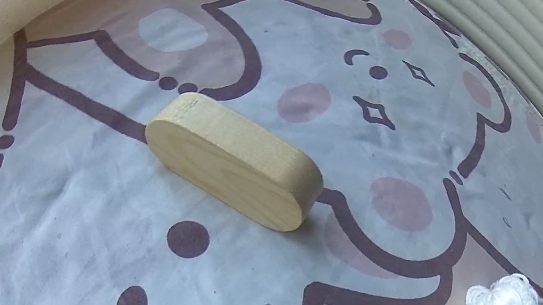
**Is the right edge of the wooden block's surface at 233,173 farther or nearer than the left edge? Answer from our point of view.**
Nearer

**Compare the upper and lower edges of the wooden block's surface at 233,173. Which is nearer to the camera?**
The upper edge

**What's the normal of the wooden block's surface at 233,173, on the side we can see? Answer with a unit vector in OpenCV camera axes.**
[-0.47, 0.59, -0.66]

